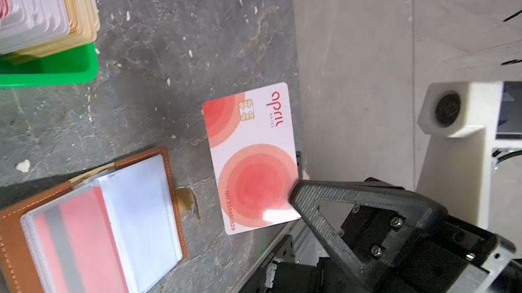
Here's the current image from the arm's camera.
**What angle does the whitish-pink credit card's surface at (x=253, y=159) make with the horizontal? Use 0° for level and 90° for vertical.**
54°

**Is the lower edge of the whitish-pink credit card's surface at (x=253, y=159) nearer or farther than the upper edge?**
farther

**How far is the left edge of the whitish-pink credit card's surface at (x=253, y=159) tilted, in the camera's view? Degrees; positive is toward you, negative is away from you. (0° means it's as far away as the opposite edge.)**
13

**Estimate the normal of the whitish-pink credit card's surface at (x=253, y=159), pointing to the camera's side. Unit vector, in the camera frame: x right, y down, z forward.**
(0.24, 0.13, -0.96)

